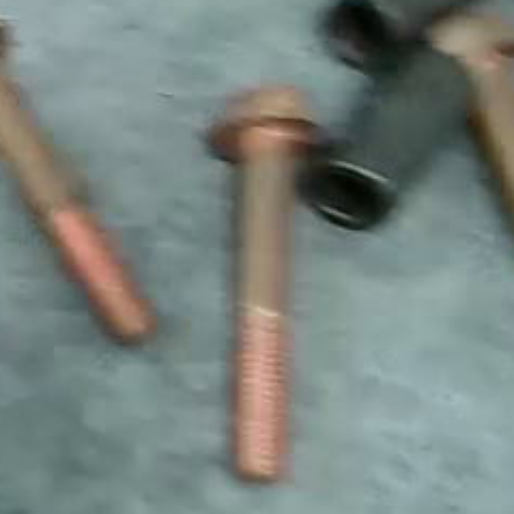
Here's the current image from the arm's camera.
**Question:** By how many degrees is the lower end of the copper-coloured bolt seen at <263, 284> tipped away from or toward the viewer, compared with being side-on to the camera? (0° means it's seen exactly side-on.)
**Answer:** 22° toward the viewer

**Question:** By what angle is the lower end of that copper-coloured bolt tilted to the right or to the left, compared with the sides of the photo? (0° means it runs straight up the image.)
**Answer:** 1° to the left

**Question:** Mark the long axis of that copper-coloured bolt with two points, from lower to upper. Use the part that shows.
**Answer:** <260, 481> and <267, 87>

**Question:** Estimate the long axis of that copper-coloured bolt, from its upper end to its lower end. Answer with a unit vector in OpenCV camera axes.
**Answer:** x=-0.01, y=0.93, z=-0.38

